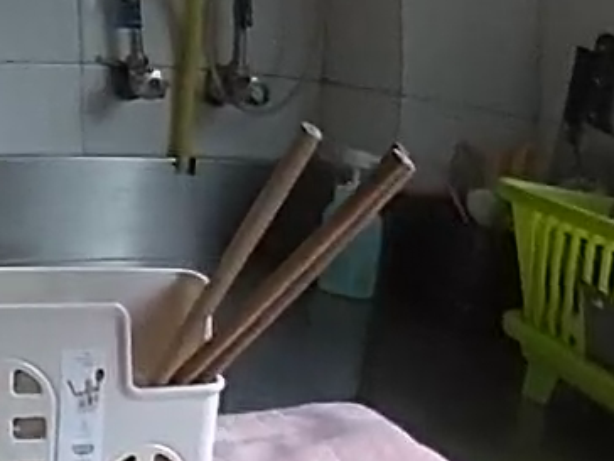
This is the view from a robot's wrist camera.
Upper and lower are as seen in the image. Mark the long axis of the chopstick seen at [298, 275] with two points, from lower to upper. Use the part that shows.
[182, 393] and [409, 156]

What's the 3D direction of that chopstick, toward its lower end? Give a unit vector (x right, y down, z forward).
[-0.68, 0.70, 0.24]

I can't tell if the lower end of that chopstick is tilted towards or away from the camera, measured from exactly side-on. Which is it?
away from the camera

